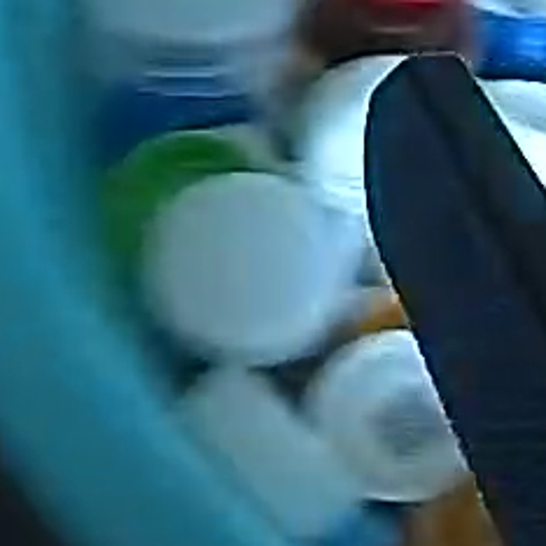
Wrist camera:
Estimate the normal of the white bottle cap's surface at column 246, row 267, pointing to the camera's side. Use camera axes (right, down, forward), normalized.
(0.03, -0.29, -0.96)
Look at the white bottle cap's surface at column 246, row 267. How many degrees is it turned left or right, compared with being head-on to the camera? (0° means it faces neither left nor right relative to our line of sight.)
1° right
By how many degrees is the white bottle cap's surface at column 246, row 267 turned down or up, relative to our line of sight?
17° up
